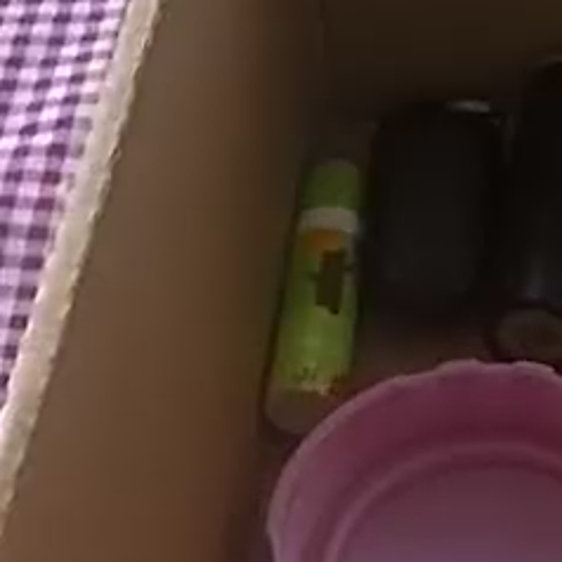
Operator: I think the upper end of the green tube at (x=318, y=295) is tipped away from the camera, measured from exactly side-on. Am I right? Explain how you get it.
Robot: Ends: upper (x=339, y=155); lower (x=299, y=436)
Axis, lower to upper (right, down, forward): x=0.12, y=-0.76, z=0.64
Result: yes
